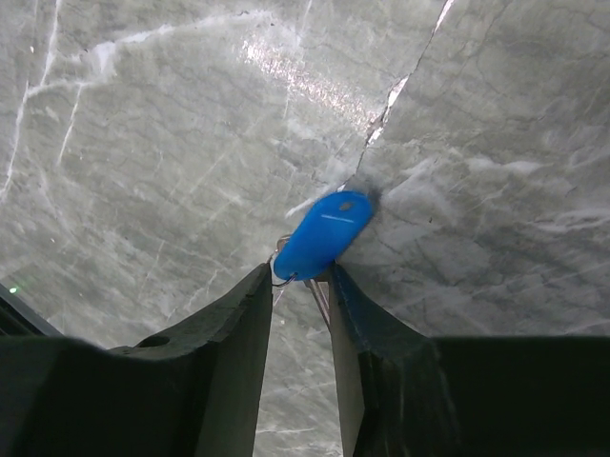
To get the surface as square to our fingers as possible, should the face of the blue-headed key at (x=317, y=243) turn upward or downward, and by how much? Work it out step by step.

Normal (right, down, forward): x=-0.02, y=0.67, z=-0.74
Fingers: x=0.02, y=-0.77, z=0.64
Result: turn it downward by 9 degrees

